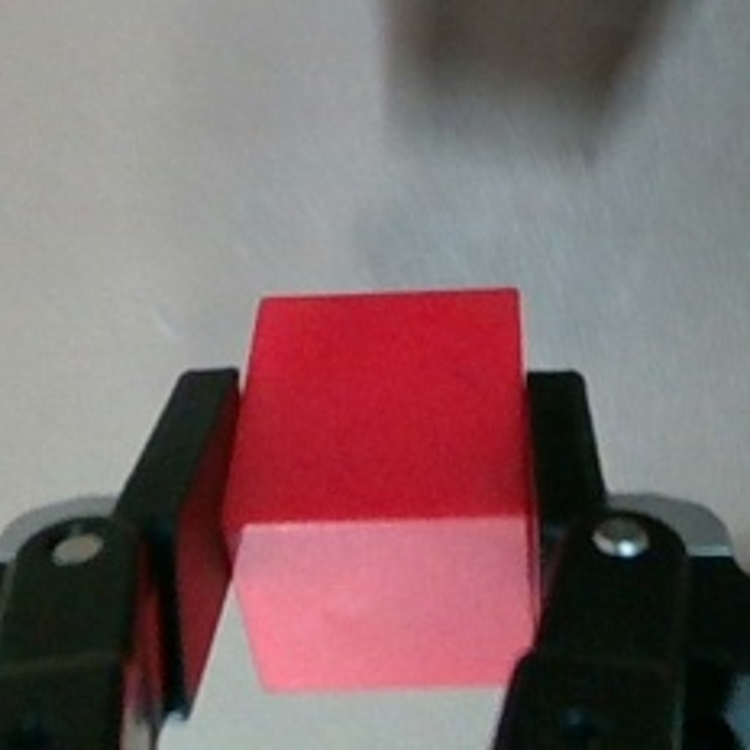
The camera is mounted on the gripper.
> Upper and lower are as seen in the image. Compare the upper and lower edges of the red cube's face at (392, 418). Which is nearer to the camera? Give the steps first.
Normal (right, down, forward): x=-0.10, y=-0.65, z=-0.75
Result: Lower
